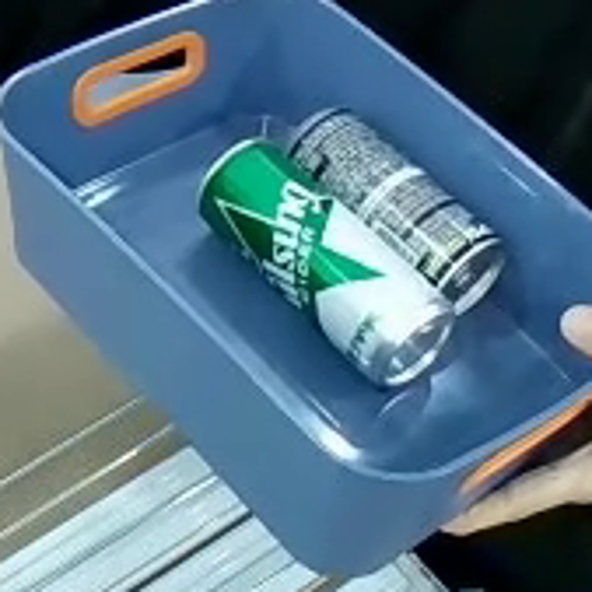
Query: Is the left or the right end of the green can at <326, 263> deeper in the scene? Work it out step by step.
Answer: Ends: right <434, 364>; left <216, 164>
Axis, left to right (right, down, forward): x=0.66, y=0.63, z=-0.41
Result: left
